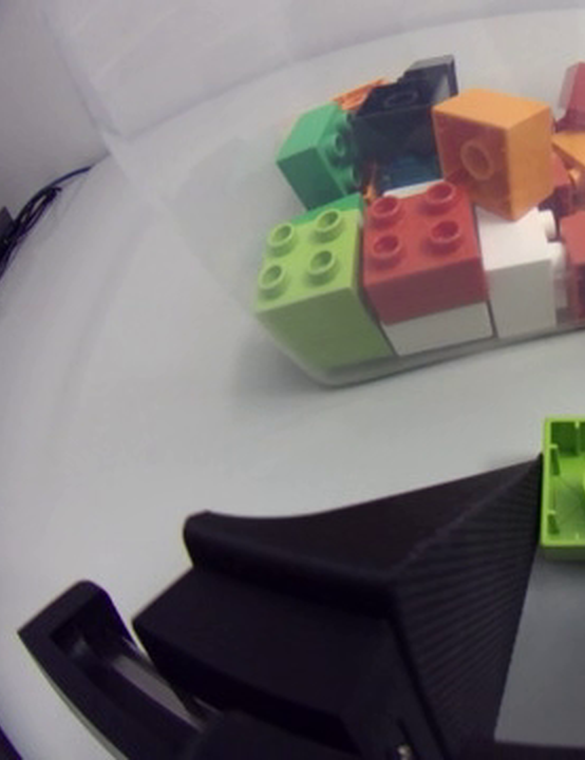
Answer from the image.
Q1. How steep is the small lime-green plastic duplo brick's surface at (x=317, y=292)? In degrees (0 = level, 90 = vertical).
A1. 87 degrees

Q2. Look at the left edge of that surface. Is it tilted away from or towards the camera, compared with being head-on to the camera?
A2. away

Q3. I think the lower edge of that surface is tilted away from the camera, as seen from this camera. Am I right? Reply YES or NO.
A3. YES

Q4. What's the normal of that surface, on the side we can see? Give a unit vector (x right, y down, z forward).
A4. [-0.11, 0.86, -0.51]

